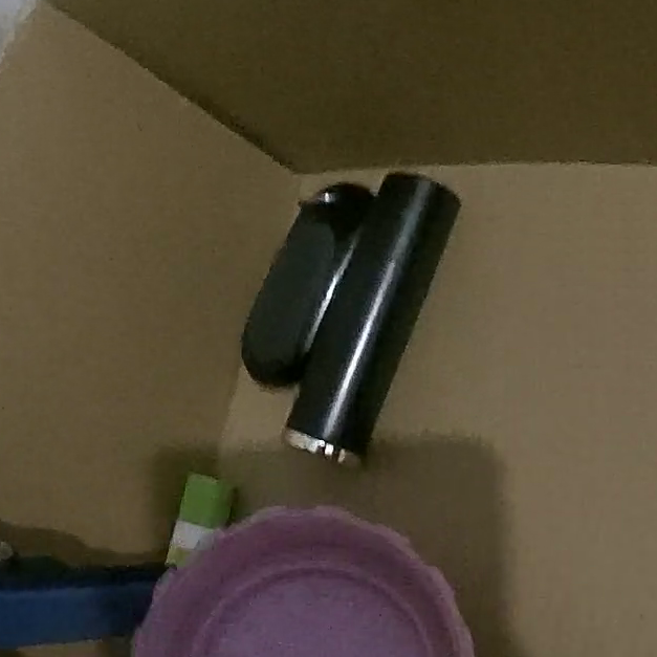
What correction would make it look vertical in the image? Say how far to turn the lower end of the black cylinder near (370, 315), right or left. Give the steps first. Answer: Ends: lower (317, 454); upper (425, 177)
Result: turn it right by 21°
